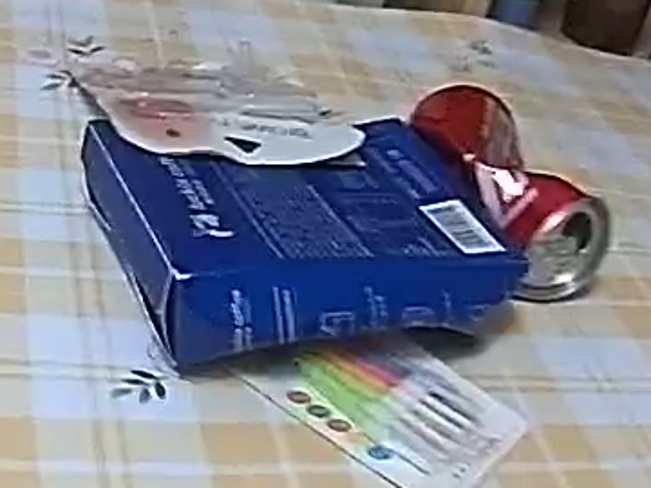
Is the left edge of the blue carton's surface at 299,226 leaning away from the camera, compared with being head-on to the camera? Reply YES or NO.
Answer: NO
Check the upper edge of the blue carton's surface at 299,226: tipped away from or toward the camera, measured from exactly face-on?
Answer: Away.
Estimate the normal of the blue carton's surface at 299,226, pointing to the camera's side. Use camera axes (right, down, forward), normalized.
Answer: (0.26, -0.84, -0.47)
